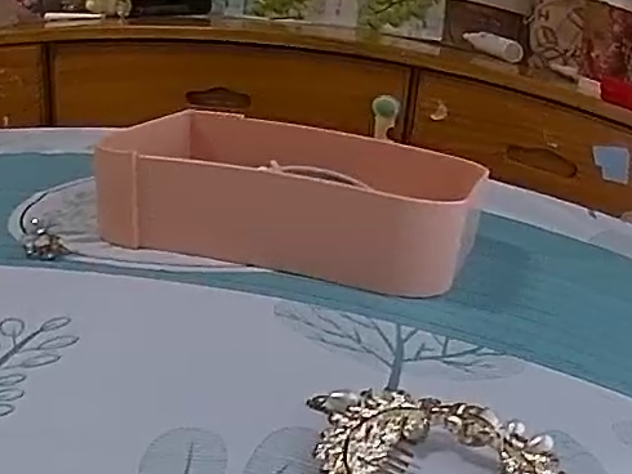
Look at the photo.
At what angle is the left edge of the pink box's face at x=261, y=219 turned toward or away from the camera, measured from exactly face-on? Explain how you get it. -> Normal (right, down, forward): x=-0.28, y=0.27, z=-0.92
Result: away by 20°
